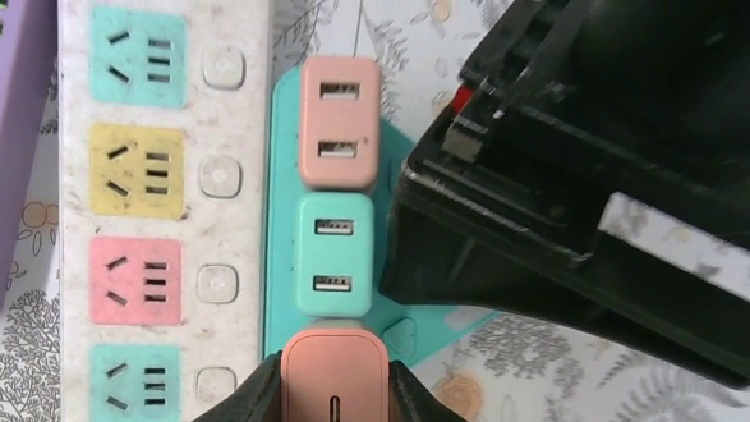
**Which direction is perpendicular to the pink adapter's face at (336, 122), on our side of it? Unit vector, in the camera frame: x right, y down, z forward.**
(0.10, -0.08, -0.99)

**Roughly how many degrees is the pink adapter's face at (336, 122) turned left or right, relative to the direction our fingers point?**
right by 4 degrees

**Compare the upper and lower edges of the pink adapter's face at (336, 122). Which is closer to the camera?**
lower

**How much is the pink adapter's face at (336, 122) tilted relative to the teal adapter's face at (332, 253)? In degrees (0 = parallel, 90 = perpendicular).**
4 degrees

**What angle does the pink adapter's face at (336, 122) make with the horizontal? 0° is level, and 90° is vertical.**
9 degrees

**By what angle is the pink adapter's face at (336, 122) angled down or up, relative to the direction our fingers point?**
up by 44 degrees

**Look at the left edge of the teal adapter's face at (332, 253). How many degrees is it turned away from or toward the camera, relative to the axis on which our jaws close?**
0 degrees

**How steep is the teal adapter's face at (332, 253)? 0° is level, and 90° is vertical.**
11 degrees

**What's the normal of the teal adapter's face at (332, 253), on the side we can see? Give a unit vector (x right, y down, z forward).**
(0.06, -0.13, -0.99)

